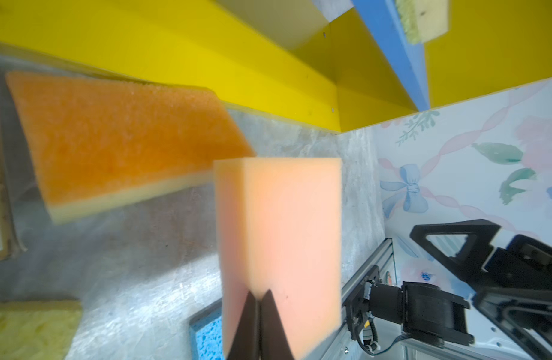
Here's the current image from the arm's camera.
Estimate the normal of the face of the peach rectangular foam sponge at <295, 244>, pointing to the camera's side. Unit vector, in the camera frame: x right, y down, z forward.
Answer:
[0.69, 0.03, -0.72]
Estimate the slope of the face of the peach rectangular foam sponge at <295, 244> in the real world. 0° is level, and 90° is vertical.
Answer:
10 deg
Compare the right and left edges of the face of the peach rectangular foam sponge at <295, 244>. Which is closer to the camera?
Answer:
The left edge
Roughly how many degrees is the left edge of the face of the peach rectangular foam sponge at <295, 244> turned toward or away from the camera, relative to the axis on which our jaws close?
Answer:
Toward the camera by 38 deg
